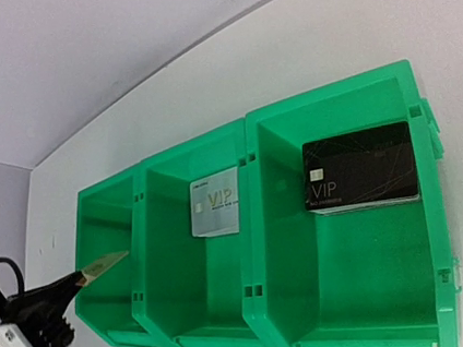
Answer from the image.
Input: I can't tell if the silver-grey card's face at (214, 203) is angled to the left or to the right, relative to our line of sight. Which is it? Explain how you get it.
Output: Normal (right, down, forward): x=-0.64, y=-0.20, z=-0.74
Result: to the left
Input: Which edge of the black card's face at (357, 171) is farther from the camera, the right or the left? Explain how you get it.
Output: Normal (right, down, forward): x=-0.62, y=-0.24, z=-0.74
Result: the left edge
